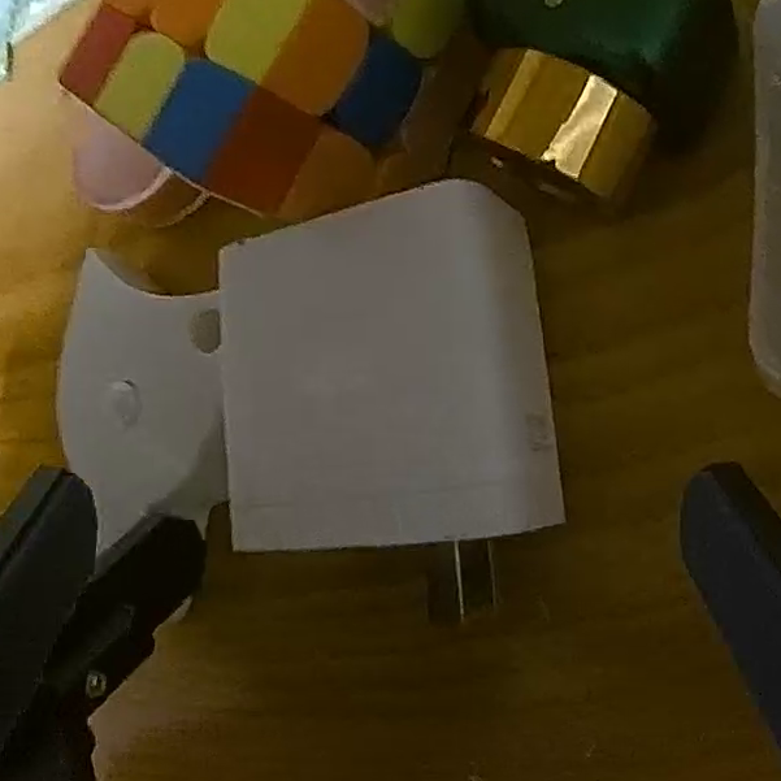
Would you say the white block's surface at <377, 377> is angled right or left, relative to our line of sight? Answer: left
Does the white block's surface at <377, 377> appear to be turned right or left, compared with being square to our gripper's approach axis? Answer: left
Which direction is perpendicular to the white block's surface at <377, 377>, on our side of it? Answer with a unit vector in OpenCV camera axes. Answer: [-0.49, -0.07, -0.87]
